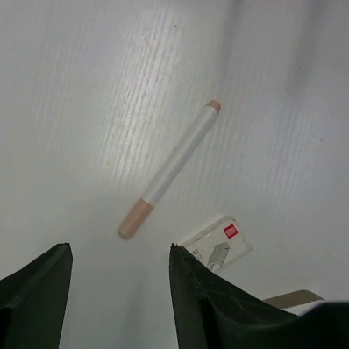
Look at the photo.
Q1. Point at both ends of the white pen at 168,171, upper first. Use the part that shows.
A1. 216,101 and 123,237

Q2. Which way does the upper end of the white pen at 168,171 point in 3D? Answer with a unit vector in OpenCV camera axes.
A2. x=0.56, y=-0.81, z=0.17

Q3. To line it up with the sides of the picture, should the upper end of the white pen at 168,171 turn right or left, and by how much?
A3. Turn it left by 35°

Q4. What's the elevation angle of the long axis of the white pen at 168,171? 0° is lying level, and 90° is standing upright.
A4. 2°

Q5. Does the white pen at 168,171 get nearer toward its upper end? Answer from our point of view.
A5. No

